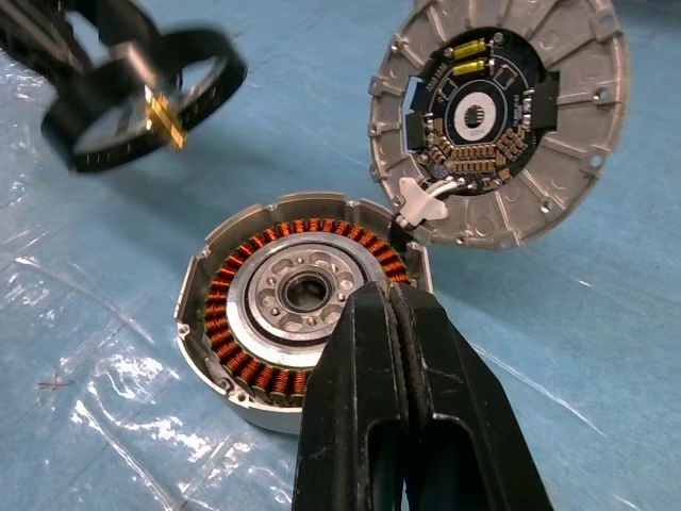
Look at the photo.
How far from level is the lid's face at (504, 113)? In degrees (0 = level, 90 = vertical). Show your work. Normal (right, down, forward): x=-0.76, y=0.13, z=-0.64
Up: x=-0.06, y=-0.61, z=-0.79
Result: 62 degrees.
